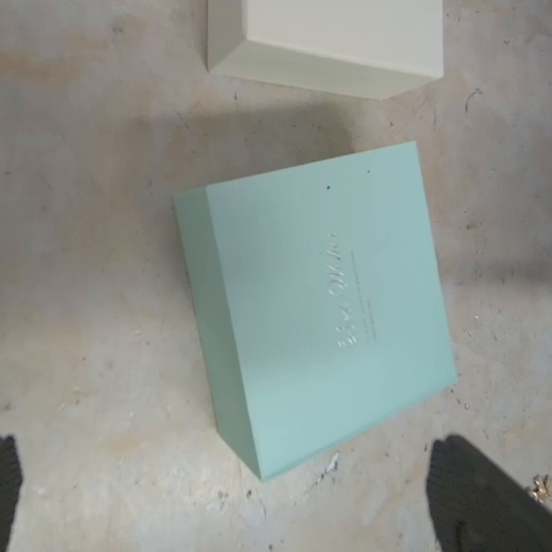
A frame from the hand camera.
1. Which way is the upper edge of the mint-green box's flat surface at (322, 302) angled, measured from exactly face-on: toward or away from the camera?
toward
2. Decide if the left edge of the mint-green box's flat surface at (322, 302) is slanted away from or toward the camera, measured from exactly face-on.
toward
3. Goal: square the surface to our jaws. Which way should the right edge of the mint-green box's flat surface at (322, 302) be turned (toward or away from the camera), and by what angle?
turn it 21 degrees toward the camera
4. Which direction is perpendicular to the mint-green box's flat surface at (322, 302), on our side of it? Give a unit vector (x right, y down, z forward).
[0.49, 0.08, -0.87]
